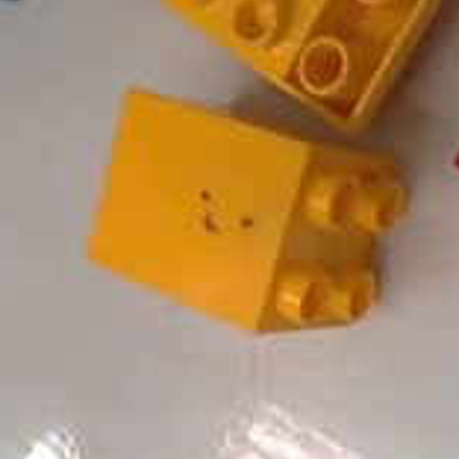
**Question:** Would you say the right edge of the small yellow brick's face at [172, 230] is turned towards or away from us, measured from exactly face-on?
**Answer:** Towards us

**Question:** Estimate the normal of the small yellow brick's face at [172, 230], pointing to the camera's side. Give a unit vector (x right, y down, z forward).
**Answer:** x=-0.55, y=-0.03, z=-0.83

